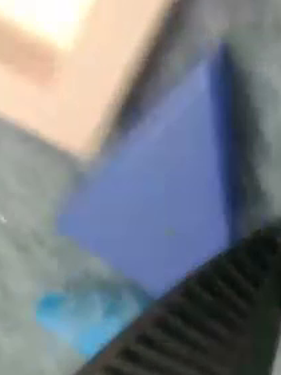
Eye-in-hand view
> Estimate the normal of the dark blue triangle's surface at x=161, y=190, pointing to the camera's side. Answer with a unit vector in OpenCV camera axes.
[-0.35, 0.54, -0.76]
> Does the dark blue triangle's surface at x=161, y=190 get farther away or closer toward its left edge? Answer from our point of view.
Farther away.
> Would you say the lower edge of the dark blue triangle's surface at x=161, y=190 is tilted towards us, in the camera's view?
No.
